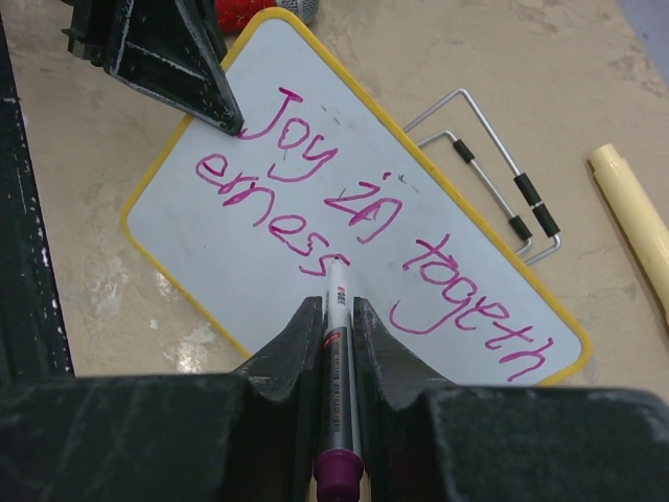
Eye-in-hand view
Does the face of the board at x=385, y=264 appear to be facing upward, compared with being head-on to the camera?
nope
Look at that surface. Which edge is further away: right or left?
left
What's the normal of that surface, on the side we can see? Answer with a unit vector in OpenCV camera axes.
(-0.25, 0.29, -0.92)
